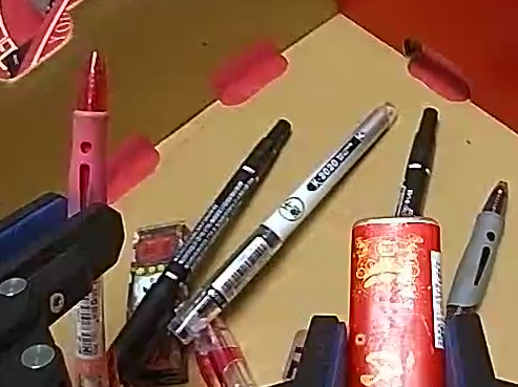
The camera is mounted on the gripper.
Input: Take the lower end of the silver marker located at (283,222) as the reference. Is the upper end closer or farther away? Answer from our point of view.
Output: Farther away.
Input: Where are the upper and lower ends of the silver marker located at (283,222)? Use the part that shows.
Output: (392,107) and (176,339)
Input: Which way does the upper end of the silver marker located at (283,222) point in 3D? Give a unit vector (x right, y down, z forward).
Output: (0.66, -0.67, 0.33)
